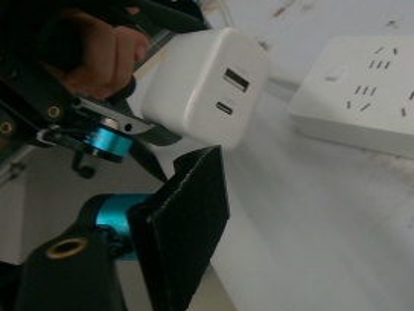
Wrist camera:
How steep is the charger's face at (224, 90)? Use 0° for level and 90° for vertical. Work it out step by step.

Normal (right, down, forward): [0.32, 0.14, -0.94]
Up: [-0.62, -0.54, -0.56]
Result: 76°

